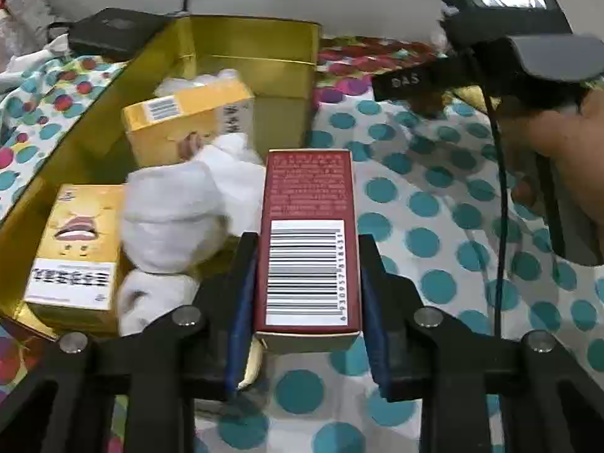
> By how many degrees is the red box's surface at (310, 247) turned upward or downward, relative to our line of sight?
27° up
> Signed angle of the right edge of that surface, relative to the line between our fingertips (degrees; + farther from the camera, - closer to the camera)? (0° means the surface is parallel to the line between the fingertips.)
-2
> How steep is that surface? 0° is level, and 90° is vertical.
9°
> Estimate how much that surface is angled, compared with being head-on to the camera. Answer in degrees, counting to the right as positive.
0
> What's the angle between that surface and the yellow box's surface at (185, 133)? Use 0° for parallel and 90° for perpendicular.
80°
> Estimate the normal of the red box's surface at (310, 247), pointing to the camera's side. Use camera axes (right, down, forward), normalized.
[-0.02, -0.50, -0.86]
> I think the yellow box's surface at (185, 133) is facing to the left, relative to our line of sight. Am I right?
No
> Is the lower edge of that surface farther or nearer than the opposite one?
Farther
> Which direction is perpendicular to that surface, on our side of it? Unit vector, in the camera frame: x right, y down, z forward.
[0.50, 0.64, -0.58]
